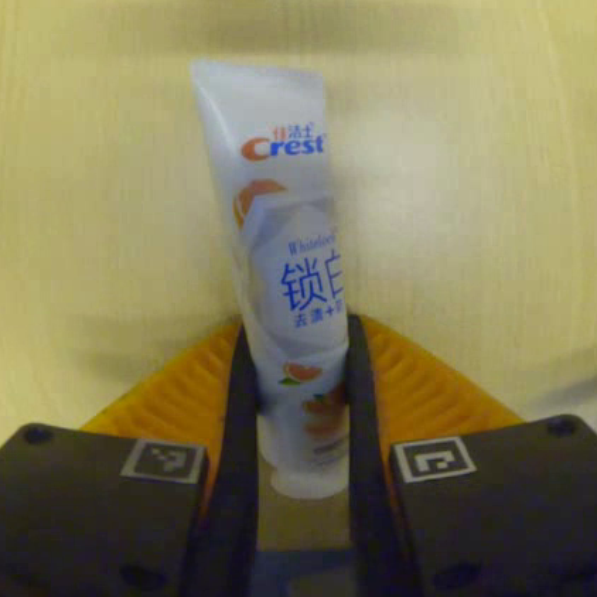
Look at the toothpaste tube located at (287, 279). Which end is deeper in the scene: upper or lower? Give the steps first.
Ends: lower (322, 498); upper (259, 54)
Axis, upper to lower (right, down, forward): (0.11, 0.91, 0.40)
Result: lower
